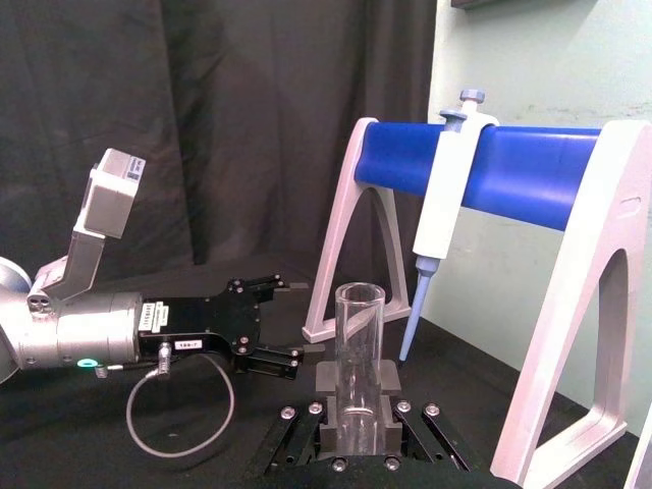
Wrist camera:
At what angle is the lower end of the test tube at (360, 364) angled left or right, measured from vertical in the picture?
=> 0 deg
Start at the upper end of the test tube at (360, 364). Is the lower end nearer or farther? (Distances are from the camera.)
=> Farther
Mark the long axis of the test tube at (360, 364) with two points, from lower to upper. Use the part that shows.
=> (360, 455) and (359, 282)
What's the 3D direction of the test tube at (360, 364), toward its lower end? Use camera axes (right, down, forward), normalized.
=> [0.02, 0.98, 0.21]
